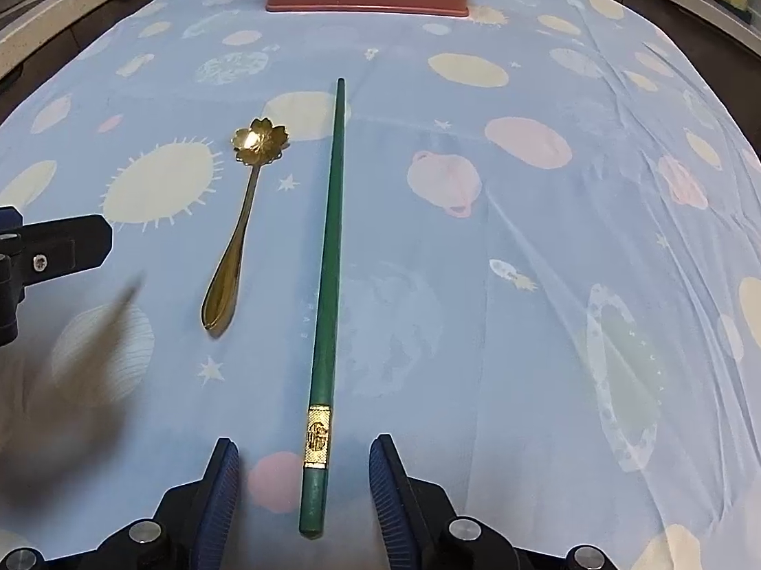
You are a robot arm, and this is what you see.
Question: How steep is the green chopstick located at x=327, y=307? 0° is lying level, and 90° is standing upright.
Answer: 1°.

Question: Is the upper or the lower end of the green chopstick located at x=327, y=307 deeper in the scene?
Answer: Upper.

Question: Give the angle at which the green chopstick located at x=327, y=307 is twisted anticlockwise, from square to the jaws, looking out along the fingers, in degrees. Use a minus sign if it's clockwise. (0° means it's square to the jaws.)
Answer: -6

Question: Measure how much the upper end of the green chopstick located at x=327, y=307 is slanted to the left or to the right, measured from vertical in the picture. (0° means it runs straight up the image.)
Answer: Right by 4°.

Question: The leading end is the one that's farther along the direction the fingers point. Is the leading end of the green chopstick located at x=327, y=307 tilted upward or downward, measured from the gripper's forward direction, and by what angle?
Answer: Up by 49°.

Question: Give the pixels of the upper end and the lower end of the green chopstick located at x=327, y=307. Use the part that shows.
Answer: x=341, y=78 and x=309, y=538

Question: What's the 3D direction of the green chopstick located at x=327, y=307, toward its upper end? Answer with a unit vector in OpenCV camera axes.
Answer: (0.00, -0.82, 0.57)

